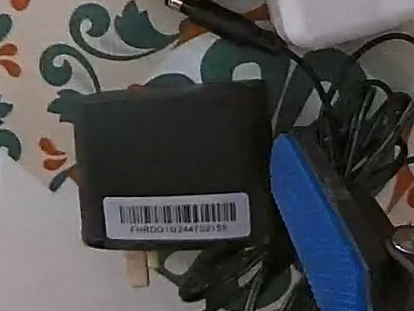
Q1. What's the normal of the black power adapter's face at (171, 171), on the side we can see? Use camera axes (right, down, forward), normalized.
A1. (-0.13, 0.21, -0.97)

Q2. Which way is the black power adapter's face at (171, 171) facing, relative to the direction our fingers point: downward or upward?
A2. Upward.

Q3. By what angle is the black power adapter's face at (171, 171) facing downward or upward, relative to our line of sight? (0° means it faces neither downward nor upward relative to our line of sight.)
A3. 14° downward.

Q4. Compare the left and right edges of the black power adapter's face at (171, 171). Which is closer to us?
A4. The right edge.

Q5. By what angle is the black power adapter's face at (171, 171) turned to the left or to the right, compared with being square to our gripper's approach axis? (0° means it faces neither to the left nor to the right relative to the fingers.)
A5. 16° to the left.

